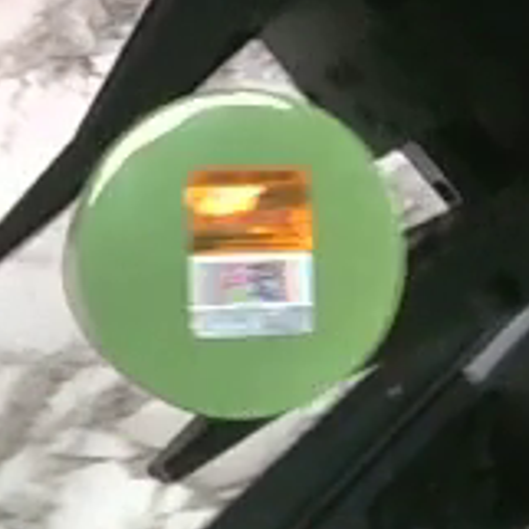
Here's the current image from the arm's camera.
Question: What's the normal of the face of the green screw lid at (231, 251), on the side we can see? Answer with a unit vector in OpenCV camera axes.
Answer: x=0.17, y=0.01, z=-0.98

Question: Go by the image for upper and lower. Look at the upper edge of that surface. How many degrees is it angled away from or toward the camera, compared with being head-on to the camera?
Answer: 0°

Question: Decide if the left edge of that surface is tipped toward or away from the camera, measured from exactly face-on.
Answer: toward

